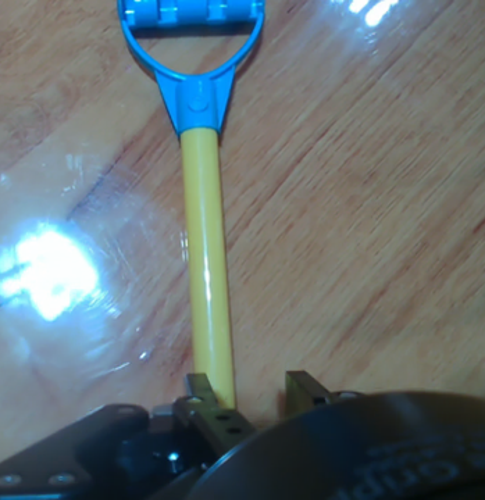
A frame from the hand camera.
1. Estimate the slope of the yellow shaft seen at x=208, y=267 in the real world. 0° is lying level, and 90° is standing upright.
2°
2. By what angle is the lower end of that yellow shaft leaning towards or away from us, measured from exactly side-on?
4° towards
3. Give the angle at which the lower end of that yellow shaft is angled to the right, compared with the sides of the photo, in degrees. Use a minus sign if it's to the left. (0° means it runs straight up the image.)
4
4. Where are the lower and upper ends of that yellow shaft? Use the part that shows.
x=218, y=408 and x=198, y=128
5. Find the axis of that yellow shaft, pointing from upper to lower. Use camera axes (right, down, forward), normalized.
[0.08, 0.99, -0.10]
